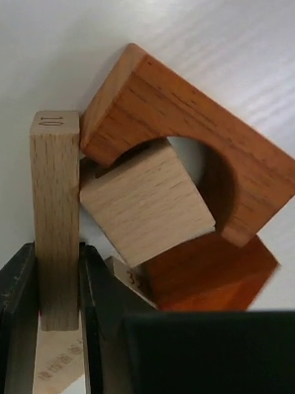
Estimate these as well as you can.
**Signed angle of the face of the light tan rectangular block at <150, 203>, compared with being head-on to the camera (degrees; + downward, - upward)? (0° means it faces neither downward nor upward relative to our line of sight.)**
26

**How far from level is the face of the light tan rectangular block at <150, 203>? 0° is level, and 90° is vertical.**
4°

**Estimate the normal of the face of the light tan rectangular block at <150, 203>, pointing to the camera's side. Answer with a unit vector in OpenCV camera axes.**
x=0.11, y=0.42, z=-0.90

